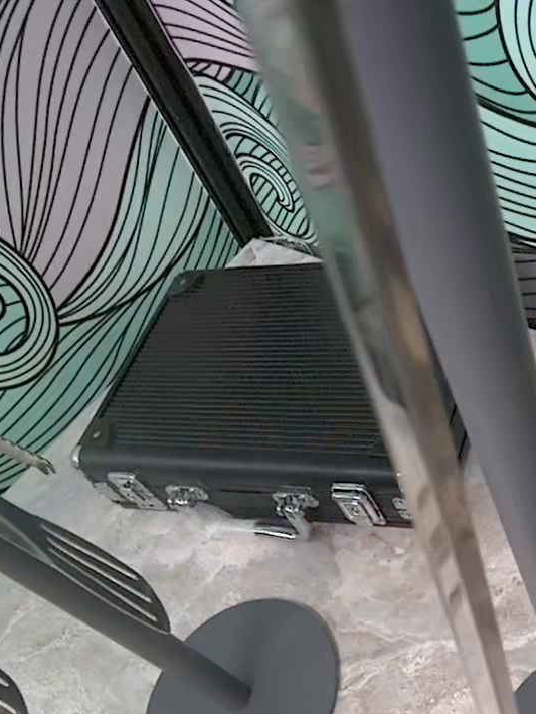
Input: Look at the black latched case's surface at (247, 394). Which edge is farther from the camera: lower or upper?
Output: The upper edge
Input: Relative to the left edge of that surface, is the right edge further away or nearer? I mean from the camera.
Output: Nearer
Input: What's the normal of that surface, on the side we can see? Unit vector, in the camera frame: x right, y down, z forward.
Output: x=-0.42, y=-0.70, z=-0.57
